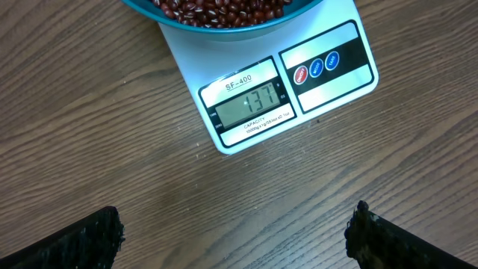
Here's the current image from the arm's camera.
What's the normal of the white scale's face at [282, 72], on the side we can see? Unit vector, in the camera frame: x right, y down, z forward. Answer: [0.03, 0.15, -0.99]
